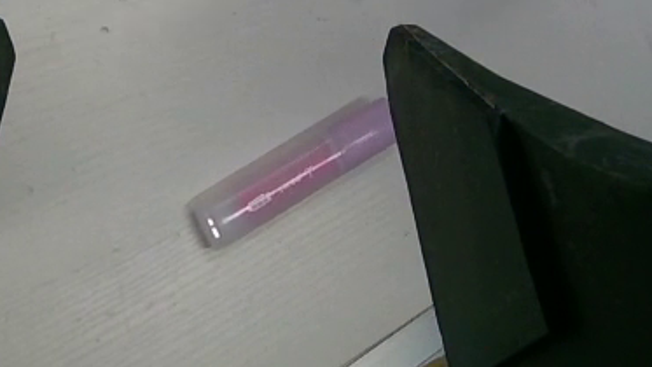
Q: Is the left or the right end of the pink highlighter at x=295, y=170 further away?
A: Right
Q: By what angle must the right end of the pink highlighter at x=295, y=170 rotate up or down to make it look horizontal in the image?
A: Turn it 33° down
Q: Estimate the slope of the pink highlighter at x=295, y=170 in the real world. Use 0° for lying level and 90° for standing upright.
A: 2°
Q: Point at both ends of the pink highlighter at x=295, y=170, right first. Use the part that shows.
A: x=392, y=108 and x=197, y=234
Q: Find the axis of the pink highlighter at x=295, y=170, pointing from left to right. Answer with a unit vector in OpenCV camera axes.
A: x=0.77, y=-0.51, z=0.40
